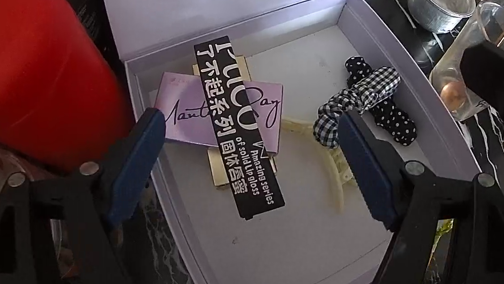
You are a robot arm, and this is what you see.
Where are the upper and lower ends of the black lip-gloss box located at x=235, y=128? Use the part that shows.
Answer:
x=210, y=39 and x=263, y=215
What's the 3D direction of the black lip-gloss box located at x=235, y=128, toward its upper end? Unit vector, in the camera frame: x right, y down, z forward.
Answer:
(-0.30, -0.93, 0.22)
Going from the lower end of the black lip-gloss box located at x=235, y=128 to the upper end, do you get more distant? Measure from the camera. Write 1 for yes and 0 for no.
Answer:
1
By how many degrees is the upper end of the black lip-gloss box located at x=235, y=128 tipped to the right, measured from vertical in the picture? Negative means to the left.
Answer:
-17
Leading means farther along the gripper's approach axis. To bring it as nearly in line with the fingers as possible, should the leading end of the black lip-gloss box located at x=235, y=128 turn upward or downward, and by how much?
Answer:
Turn it 39° down.
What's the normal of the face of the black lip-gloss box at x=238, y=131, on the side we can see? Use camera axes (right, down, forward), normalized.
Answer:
(0.01, -0.23, -0.97)
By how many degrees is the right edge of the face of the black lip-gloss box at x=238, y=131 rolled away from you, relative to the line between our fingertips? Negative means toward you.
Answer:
-1
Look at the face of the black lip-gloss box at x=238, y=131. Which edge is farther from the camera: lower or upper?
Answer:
Upper.
